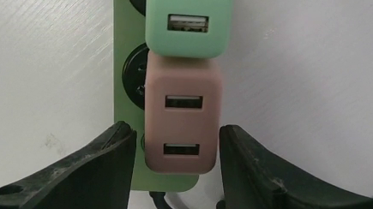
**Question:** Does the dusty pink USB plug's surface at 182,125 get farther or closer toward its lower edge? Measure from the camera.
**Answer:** farther

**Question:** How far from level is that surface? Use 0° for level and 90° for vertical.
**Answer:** 4 degrees

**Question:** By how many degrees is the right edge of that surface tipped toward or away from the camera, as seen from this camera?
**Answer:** 3 degrees toward

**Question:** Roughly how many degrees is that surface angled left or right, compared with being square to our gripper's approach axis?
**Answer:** 3 degrees left

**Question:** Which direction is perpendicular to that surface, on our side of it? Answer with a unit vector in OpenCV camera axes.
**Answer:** [-0.03, 0.42, -0.91]

